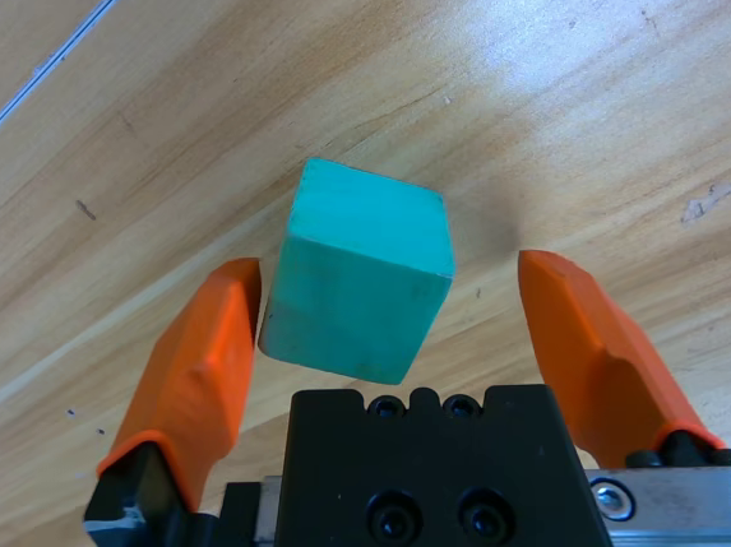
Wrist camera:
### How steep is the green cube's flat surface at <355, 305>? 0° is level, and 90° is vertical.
1 degree.

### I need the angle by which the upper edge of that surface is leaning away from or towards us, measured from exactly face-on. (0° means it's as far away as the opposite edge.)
Towards by 41 degrees.

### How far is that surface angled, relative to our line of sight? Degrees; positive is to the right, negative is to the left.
-4

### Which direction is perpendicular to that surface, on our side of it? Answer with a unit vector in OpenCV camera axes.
x=-0.03, y=0.60, z=-0.80

